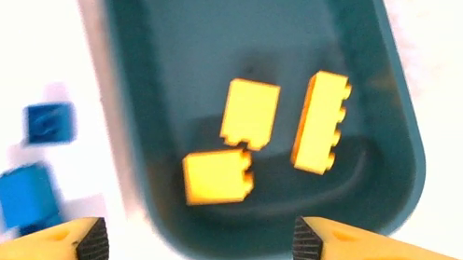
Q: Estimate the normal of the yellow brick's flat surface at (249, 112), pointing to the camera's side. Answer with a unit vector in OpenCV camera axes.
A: x=-0.07, y=0.03, z=-1.00
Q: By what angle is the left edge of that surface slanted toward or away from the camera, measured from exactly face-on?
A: away from the camera by 1°
